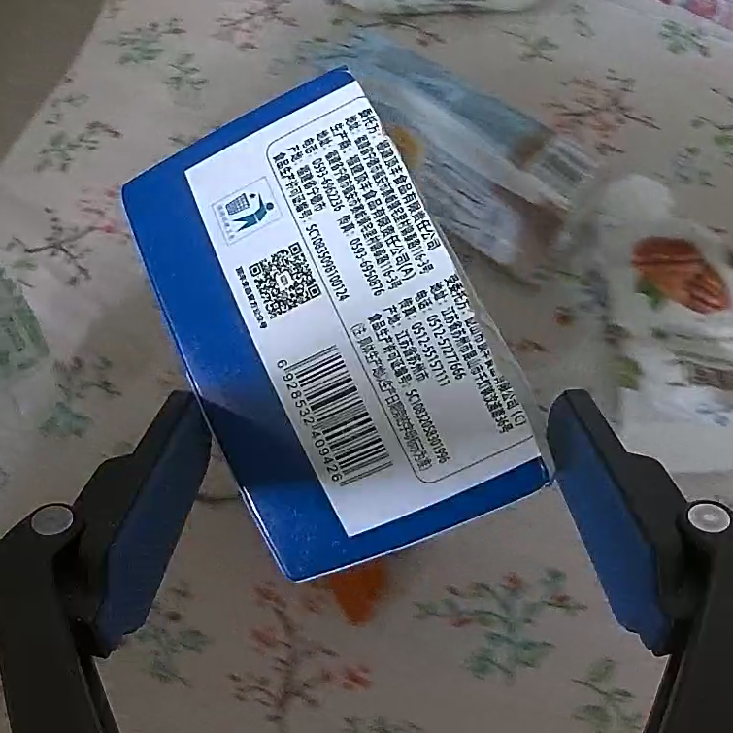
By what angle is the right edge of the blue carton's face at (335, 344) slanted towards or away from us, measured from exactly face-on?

14° towards us.

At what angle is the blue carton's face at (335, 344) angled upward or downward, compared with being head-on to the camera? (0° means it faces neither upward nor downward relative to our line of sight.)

2° downward.

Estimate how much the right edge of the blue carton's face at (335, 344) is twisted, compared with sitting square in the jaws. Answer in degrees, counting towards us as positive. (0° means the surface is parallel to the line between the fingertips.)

10

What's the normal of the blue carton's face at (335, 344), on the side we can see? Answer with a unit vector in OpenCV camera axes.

[-0.19, 0.07, -0.98]

